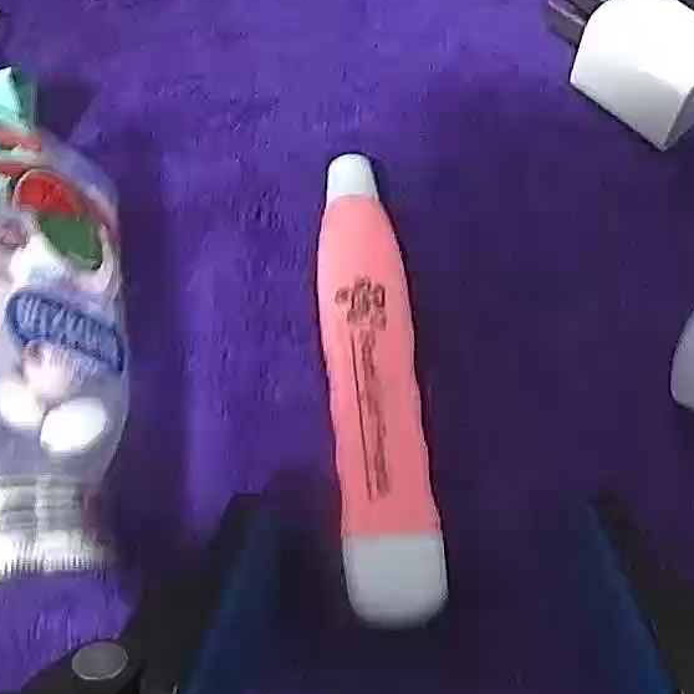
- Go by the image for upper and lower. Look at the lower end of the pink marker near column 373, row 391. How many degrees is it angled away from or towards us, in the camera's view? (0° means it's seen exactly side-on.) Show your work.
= Ends: lower column 403, row 626; upper column 347, row 154
Axis, upper to lower (right, down, forward): (0.09, 0.91, -0.40)
Result: towards by 22°
